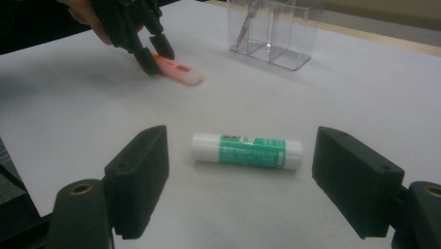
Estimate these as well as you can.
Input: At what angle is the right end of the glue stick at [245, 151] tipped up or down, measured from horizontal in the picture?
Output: down by 6 degrees
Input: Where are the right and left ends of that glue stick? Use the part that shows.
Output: [301, 157] and [191, 145]
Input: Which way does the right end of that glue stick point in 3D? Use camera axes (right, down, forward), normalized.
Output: x=0.99, y=0.09, z=-0.13
